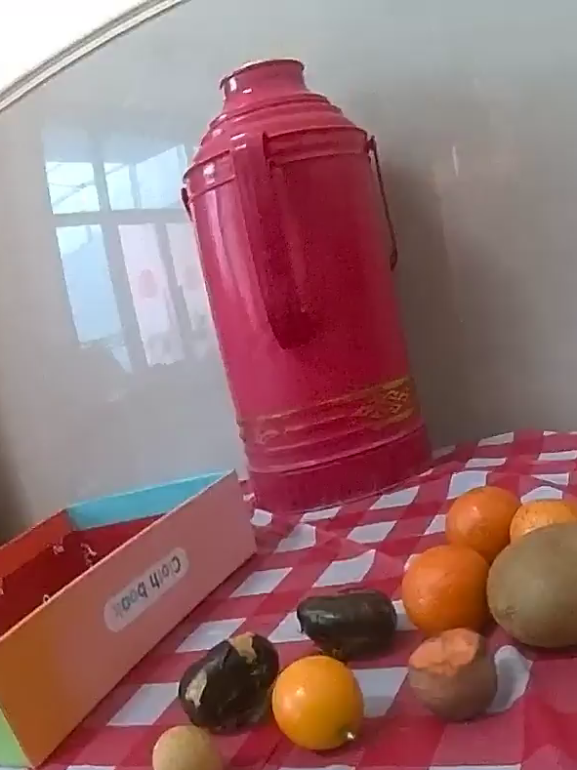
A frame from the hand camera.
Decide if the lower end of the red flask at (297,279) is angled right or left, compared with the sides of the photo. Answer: Right.
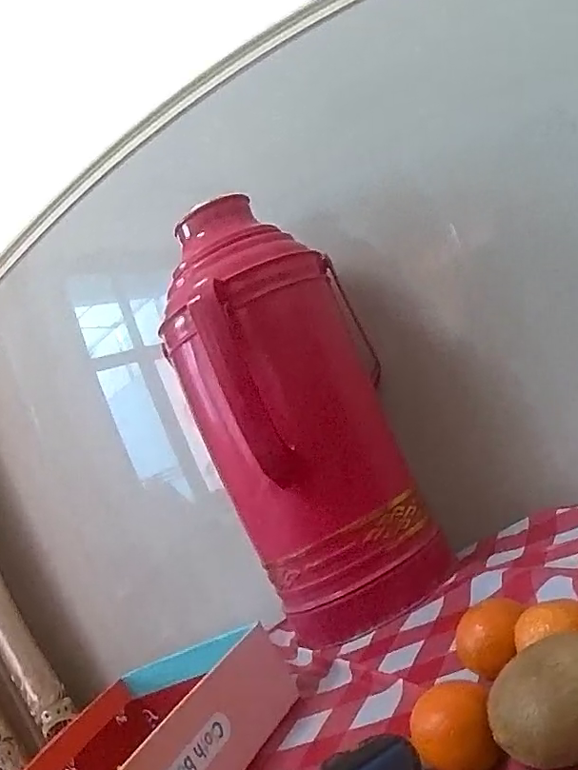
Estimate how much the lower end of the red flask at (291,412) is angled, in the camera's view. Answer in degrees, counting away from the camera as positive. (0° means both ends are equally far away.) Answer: -2
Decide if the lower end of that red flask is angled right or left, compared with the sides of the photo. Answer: Right.
